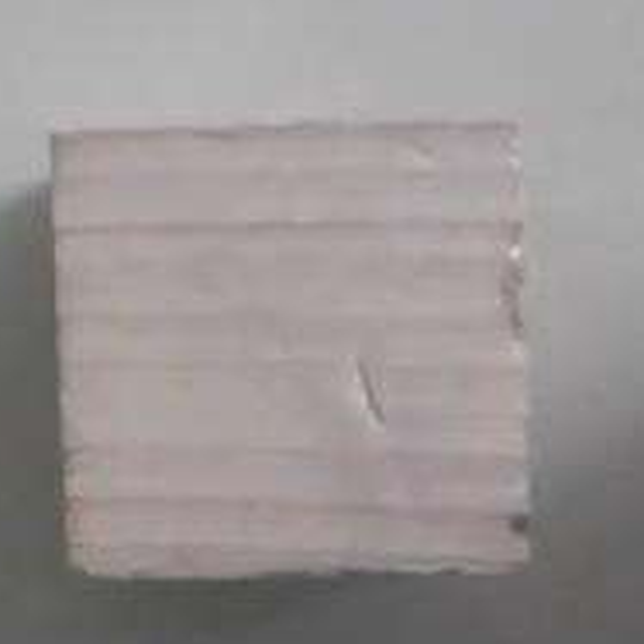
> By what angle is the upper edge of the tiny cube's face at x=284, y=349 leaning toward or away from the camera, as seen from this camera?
2° away from the camera
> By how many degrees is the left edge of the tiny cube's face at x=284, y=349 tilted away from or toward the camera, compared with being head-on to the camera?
4° toward the camera
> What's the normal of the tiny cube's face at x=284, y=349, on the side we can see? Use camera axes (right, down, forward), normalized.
[0.10, -0.05, -0.99]
